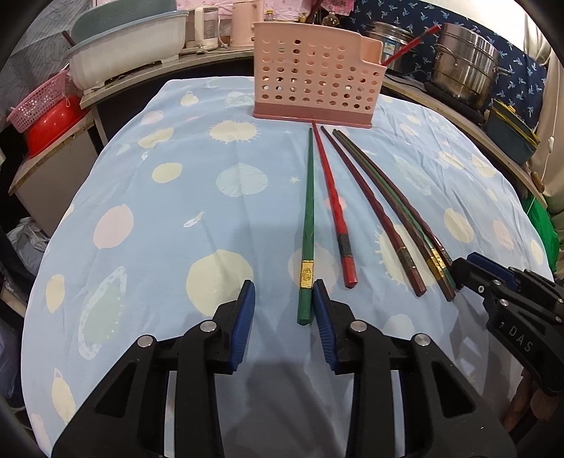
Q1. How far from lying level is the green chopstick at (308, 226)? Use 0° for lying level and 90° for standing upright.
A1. 1 degree

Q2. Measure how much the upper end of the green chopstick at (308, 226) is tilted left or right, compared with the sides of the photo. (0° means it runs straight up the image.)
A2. right by 2 degrees

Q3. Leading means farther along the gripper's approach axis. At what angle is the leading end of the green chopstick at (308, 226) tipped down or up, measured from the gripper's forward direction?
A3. up by 35 degrees

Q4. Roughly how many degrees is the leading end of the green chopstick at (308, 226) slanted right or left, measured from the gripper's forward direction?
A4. right by 8 degrees

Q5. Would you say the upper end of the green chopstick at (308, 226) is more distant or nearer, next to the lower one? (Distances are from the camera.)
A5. more distant

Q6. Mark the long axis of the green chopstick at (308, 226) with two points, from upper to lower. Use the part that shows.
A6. (310, 128) and (302, 325)

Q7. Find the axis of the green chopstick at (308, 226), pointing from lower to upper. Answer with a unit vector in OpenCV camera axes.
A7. [0.11, -0.76, 0.64]

